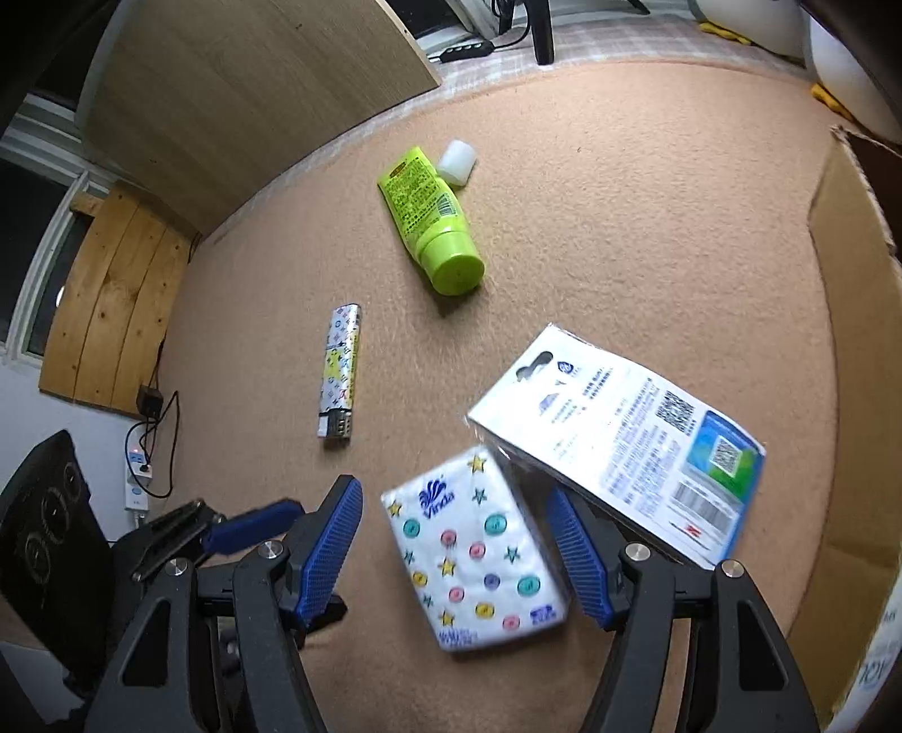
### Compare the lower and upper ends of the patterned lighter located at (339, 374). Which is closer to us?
lower

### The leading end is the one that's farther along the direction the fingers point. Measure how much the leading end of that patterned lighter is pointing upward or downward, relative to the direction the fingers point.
62° up

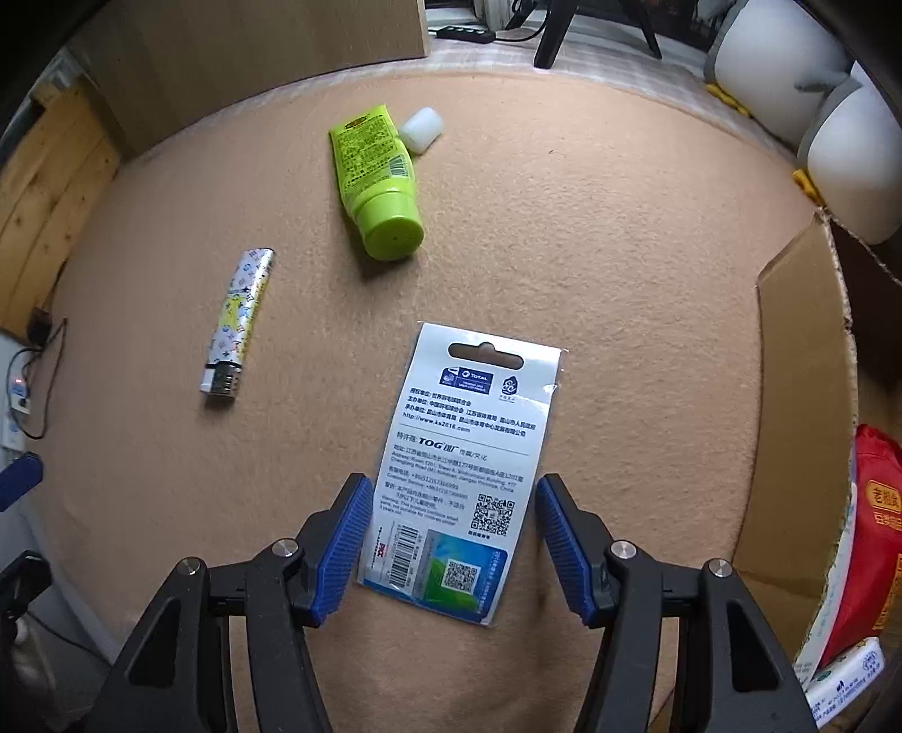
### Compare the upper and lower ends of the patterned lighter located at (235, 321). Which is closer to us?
lower

